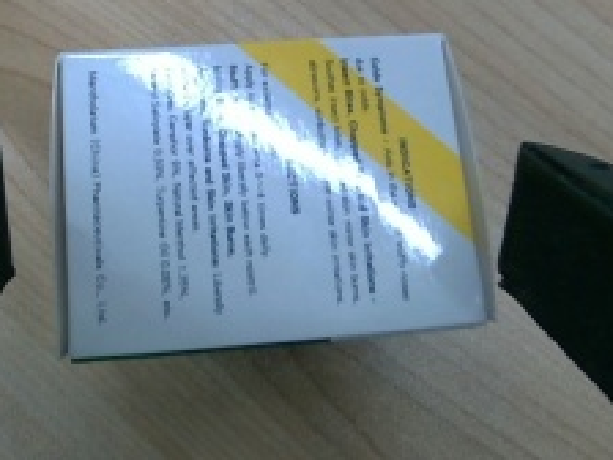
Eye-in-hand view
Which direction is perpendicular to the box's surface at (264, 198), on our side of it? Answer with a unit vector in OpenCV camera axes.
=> (0.23, -0.05, -0.97)
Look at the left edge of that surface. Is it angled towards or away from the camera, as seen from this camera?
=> towards the camera
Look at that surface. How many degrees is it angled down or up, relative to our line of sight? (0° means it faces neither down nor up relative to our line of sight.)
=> 6 deg up
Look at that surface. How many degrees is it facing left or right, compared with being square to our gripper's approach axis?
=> 4 deg right
